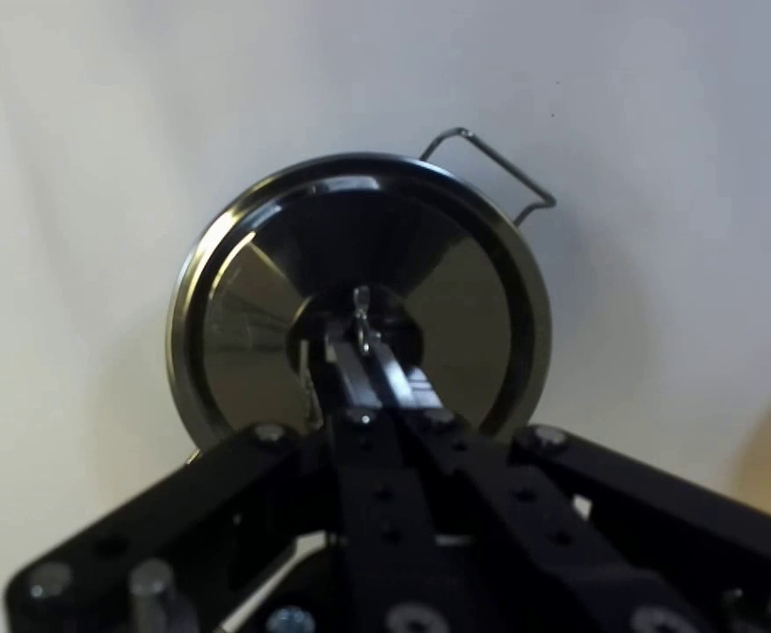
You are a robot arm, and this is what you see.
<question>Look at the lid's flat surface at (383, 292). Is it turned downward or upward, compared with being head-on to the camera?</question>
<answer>downward</answer>
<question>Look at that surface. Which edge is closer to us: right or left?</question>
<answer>the left edge</answer>
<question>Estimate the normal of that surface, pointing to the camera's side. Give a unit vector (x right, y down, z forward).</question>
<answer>[0.17, 0.19, -0.97]</answer>
